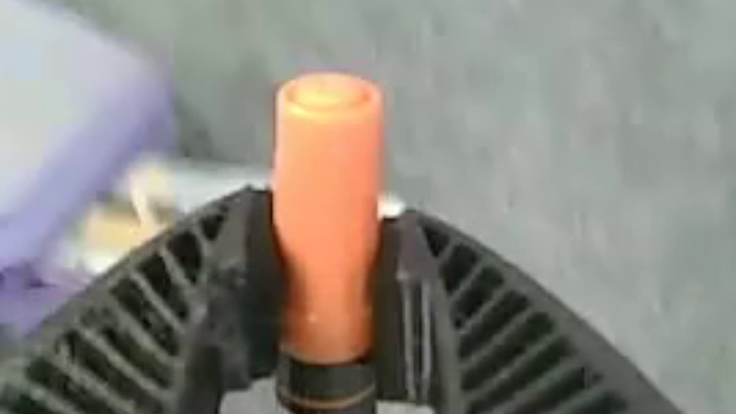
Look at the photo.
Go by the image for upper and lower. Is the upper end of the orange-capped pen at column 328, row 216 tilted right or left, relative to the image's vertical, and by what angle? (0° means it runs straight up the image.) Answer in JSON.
{"direction": "right", "degrees": 3}
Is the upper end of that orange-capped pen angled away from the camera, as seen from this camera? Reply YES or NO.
NO
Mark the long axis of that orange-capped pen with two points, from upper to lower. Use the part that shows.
column 335, row 74 and column 321, row 363
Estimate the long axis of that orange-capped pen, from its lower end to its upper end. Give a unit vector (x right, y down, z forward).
(0.05, -0.93, -0.38)
